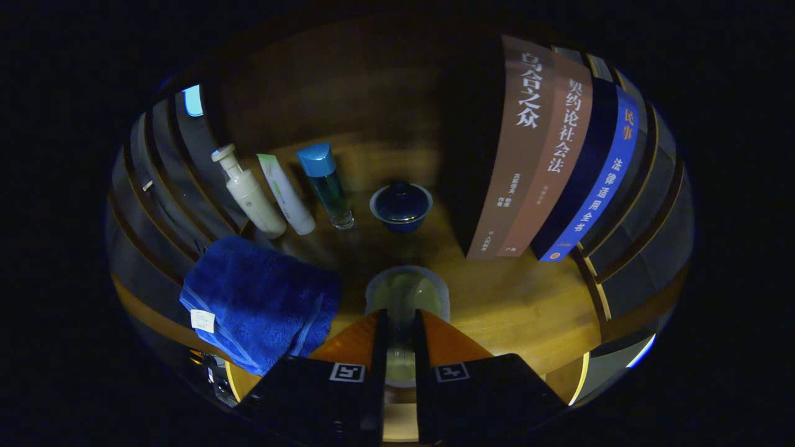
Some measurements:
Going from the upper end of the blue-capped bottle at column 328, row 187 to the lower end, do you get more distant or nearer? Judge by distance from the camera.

More distant

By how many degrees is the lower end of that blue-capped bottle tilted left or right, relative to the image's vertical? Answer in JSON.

{"direction": "right", "degrees": 24}

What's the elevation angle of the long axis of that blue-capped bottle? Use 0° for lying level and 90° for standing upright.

89 deg

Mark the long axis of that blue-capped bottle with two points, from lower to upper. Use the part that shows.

column 348, row 229 and column 310, row 145

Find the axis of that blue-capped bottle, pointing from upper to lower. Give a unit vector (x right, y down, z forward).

[0.10, 0.66, 0.75]

